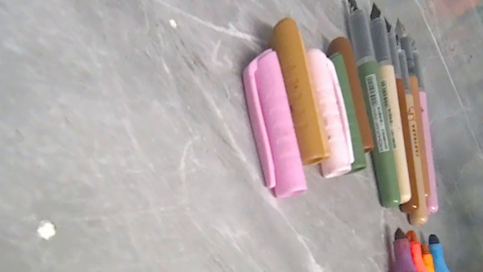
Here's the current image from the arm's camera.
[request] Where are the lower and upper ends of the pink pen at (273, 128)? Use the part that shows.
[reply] (287, 197) and (258, 53)
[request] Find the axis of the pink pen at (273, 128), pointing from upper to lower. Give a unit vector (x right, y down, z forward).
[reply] x=0.22, y=0.94, z=-0.27
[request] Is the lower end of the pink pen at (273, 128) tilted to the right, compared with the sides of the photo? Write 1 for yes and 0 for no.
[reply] 1
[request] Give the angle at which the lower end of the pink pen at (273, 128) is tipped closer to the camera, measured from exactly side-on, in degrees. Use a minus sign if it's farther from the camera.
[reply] 16
